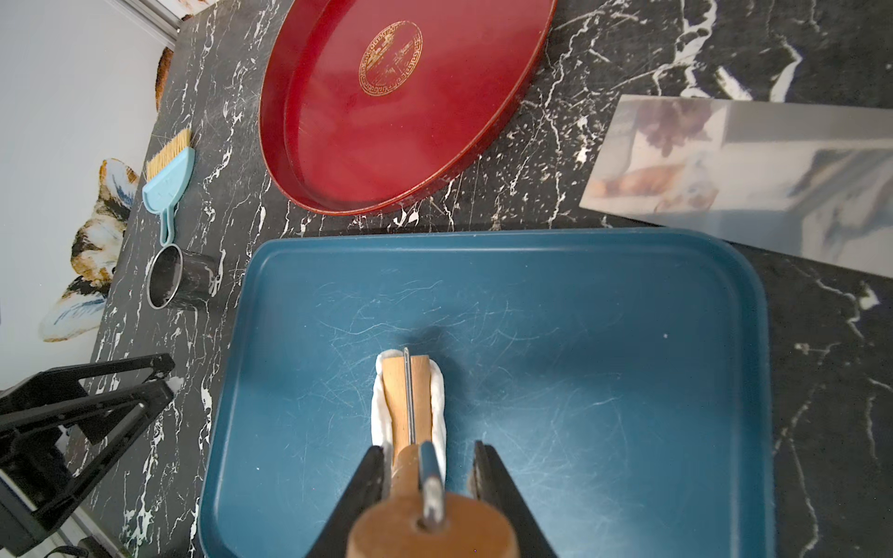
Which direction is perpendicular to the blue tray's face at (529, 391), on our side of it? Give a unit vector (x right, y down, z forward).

(-0.40, -0.20, -0.89)

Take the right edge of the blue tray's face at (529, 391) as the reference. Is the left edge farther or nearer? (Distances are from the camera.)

farther

